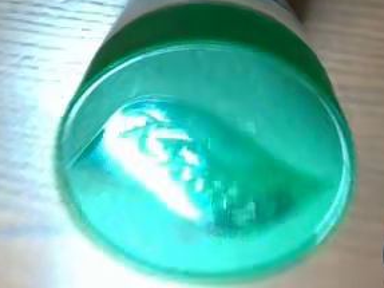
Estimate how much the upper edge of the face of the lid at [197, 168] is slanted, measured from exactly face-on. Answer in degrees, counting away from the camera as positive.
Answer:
-23
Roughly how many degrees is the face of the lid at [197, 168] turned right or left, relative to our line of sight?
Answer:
Left by 1°.
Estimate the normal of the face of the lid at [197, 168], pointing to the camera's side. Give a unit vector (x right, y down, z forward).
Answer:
x=-0.02, y=0.35, z=-0.94
